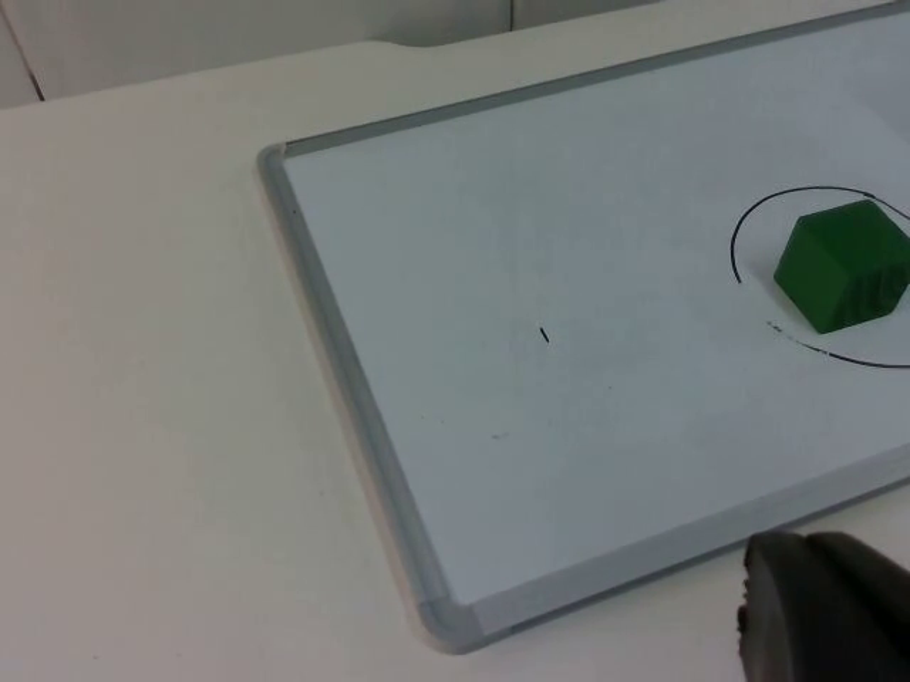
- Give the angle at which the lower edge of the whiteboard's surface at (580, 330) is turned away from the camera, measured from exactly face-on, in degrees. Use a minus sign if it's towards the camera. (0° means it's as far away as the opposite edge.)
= -43
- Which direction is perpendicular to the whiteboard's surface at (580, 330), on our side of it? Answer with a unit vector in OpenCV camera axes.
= (-0.02, -0.66, -0.75)
